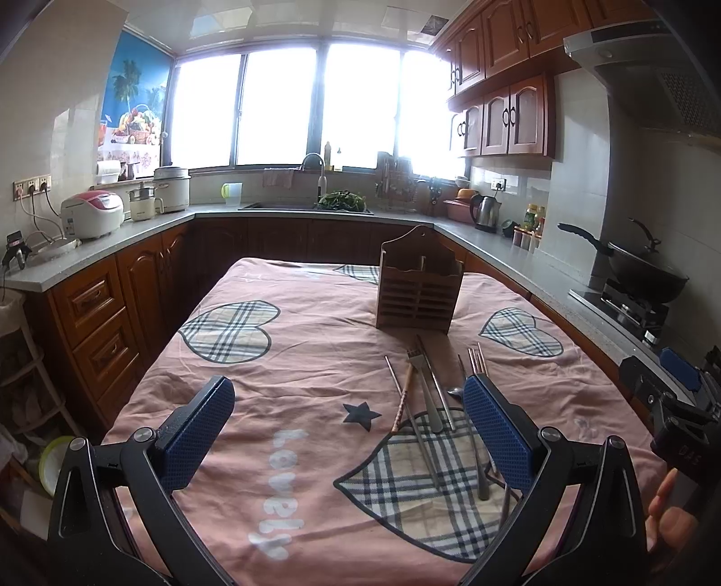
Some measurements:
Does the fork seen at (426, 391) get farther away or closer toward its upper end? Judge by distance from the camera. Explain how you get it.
Ends: upper (414, 348); lower (437, 433)
Axis, lower to upper (right, down, forward): (-0.01, -0.41, 0.91)
Result: Farther away.
